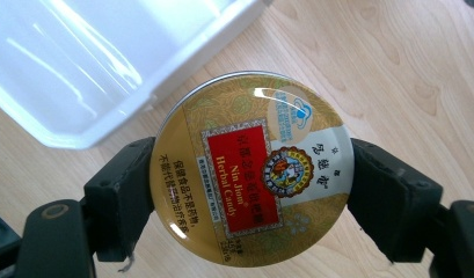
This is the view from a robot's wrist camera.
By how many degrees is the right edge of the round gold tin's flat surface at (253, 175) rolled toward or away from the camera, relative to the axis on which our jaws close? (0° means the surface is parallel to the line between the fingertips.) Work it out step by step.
Normal (right, down, forward): [0.09, 0.18, -0.98]
Line between the fingertips: [1.00, 0.01, 0.04]
Result: away by 3 deg
